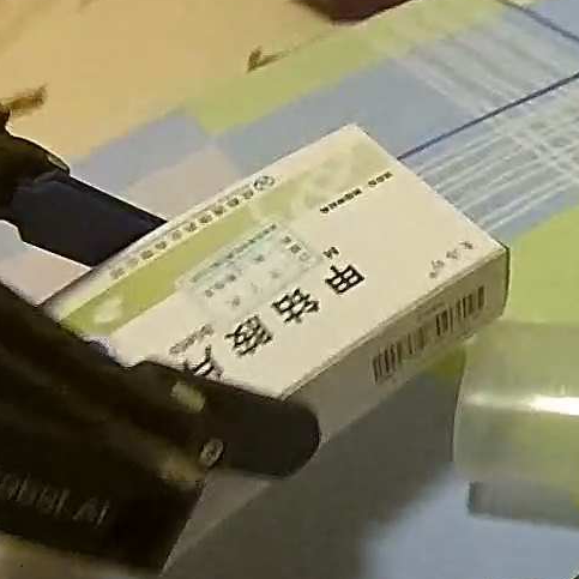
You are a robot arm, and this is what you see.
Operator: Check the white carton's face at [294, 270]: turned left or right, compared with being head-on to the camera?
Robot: Left
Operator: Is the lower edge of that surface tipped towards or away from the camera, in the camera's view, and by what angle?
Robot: Towards the camera by 46 degrees
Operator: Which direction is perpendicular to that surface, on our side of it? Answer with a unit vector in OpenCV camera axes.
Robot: [-0.19, -0.69, -0.70]
